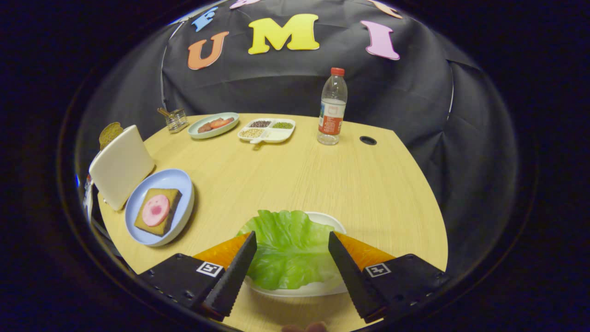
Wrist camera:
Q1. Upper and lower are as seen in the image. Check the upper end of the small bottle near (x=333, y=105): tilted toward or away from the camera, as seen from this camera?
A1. toward

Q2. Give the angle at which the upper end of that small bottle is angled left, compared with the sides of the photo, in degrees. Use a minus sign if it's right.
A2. -9

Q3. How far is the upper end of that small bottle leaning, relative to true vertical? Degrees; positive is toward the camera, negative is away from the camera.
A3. -5

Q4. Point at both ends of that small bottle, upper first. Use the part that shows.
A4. (x=338, y=67) and (x=326, y=144)

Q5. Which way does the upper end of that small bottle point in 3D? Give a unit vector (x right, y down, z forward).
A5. (0.05, -0.81, -0.58)

